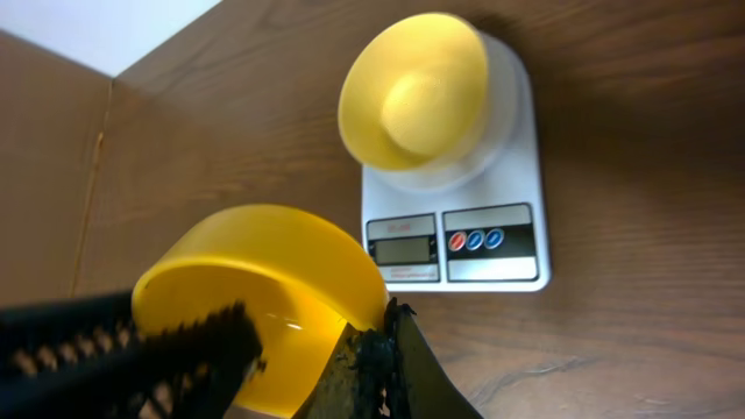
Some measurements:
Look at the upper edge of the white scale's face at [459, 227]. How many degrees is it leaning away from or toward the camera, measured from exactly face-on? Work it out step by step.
Normal (right, down, forward): (-0.55, -0.10, -0.83)
Result: 3 degrees away from the camera
